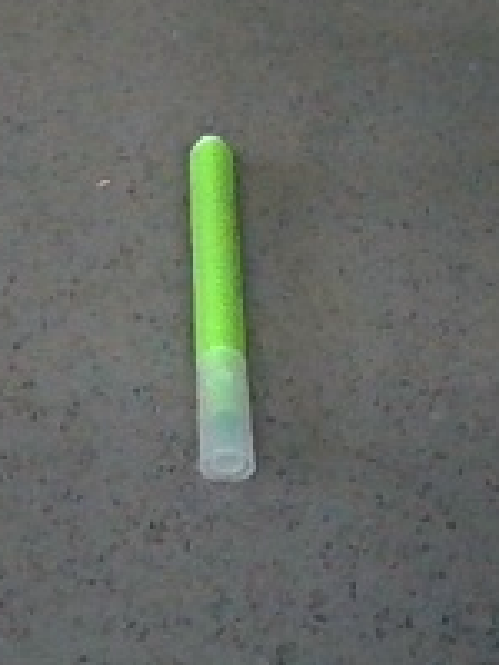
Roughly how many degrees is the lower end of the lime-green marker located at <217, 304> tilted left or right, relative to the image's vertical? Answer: right by 3°
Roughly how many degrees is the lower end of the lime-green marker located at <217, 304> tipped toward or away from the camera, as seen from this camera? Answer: toward by 42°
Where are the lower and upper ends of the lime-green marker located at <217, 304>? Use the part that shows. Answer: <227, 480> and <208, 137>
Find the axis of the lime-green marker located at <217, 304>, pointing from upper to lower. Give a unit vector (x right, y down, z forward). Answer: (0.05, 0.77, -0.64)
